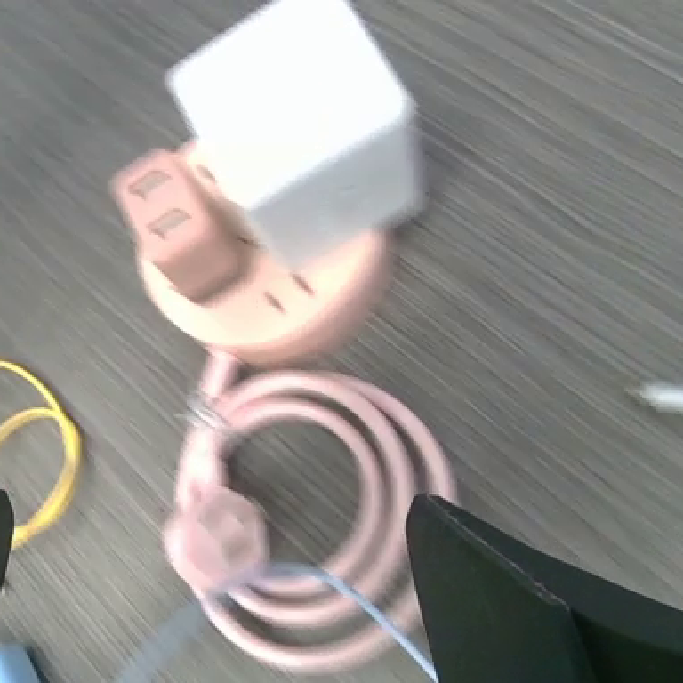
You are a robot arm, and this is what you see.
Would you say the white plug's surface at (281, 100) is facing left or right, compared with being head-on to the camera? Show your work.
Normal (right, down, forward): x=-0.16, y=-0.28, z=-0.95
Result: left
